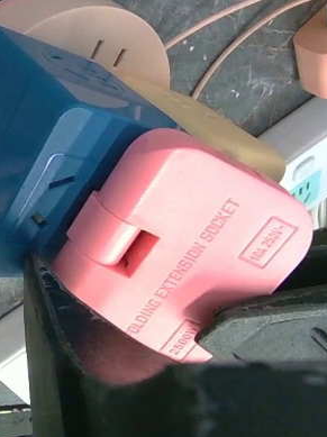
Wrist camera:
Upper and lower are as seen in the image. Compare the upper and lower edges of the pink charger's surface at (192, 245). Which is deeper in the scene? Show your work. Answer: Normal (right, down, forward): [0.33, 0.43, -0.84]
Result: The lower edge.
